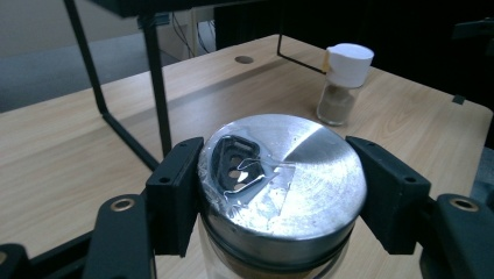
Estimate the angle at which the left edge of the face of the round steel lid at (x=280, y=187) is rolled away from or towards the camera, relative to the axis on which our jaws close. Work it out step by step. Normal (right, down, forward): (0.00, -0.71, -0.70)
Line between the fingertips: (1.00, 0.01, 0.00)
Result: 0 degrees
